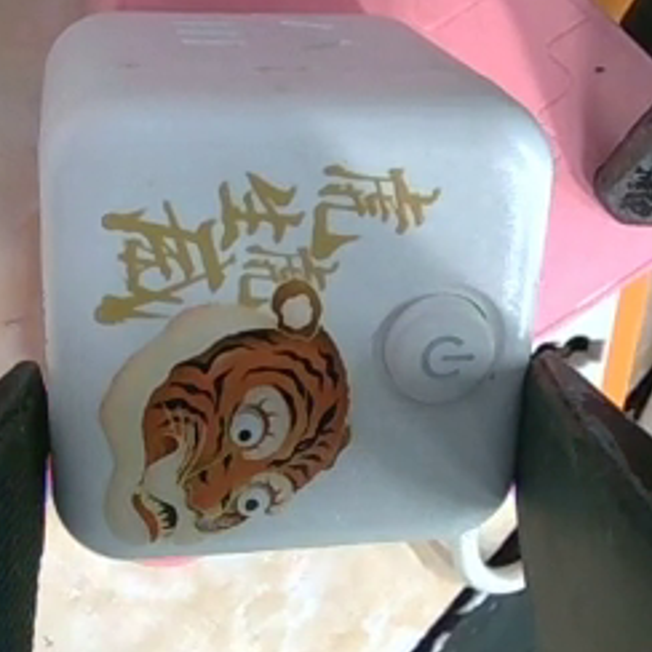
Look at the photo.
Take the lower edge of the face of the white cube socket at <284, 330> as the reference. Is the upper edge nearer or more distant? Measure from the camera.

nearer

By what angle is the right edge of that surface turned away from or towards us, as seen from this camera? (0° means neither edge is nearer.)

11° away from us

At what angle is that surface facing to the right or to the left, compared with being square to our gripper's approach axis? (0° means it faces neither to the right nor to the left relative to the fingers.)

12° to the right

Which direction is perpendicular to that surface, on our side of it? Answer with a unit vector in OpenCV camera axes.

[0.21, 0.43, -0.88]

